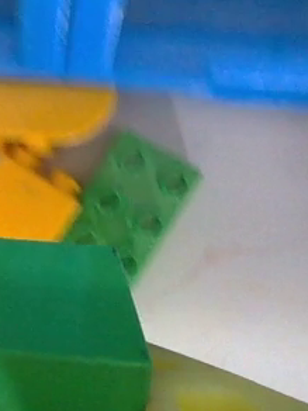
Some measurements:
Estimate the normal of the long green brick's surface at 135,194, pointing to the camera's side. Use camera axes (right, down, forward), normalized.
x=0.20, y=0.10, z=-0.97
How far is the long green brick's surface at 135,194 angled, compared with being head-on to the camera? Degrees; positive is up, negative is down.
-5
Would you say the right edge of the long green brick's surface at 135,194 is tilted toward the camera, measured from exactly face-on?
no
